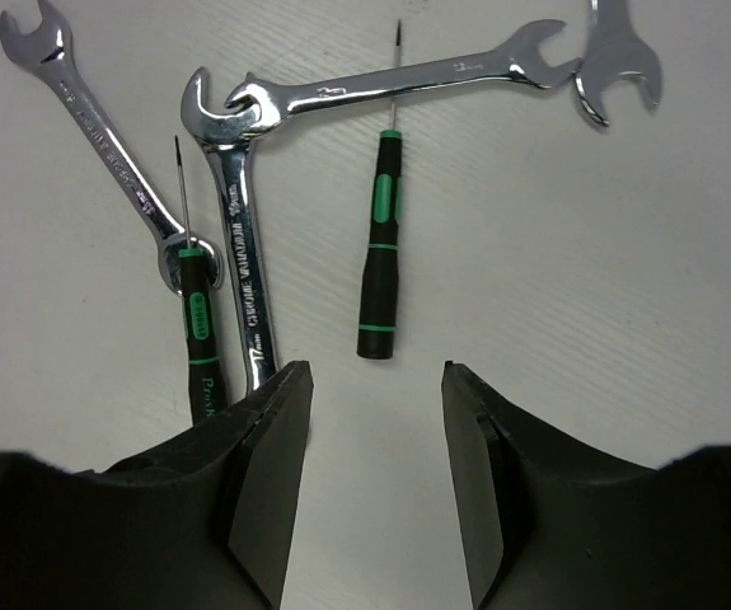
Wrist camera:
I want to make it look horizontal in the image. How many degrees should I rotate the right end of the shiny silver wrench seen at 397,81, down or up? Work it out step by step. Ends: right 579,48; left 227,113
Result: Turn it down by 10 deg.
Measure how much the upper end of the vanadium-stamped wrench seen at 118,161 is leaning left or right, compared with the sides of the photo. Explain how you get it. Ends: upper 15,7; lower 197,280
Result: Left by 34 deg.
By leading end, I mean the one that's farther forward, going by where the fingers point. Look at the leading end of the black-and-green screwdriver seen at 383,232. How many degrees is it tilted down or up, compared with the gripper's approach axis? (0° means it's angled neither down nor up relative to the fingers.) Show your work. Ends: upper 393,98; lower 374,359
Axis, lower to upper (right, down, forward): x=0.07, y=-1.00, z=-0.02
Fingers: x=0.02, y=-0.76, z=0.65
Result: Up by 42 deg.
